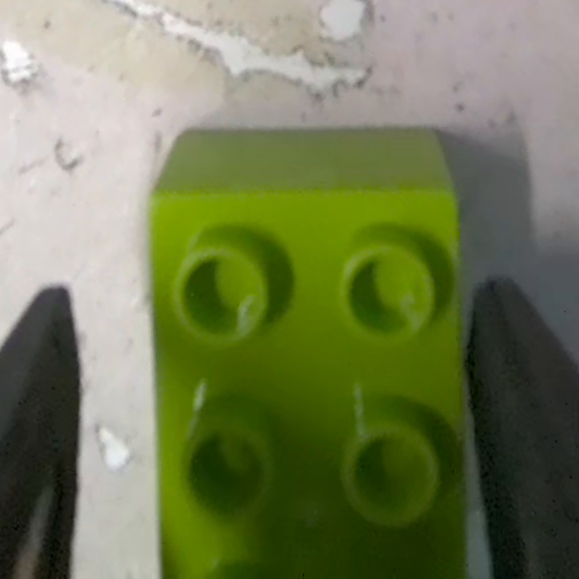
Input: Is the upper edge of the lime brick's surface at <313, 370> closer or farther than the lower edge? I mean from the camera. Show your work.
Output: Normal (right, down, forward): (-0.02, 0.39, -0.92)
Result: closer
